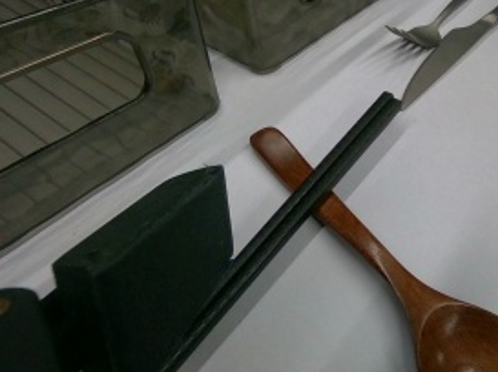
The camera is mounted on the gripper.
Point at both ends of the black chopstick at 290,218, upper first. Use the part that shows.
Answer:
393,96 and 162,369
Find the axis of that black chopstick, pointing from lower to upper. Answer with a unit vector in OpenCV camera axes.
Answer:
x=0.65, y=-0.69, z=0.33
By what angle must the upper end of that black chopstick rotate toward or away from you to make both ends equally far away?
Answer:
Turn it 23 degrees toward me
